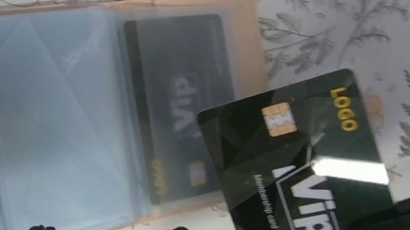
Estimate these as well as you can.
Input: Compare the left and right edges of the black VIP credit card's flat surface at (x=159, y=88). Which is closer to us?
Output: Left
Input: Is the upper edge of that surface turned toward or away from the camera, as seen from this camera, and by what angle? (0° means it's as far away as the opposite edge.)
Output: 4 degrees away
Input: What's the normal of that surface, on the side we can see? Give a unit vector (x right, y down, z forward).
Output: x=0.59, y=-0.01, z=-0.81
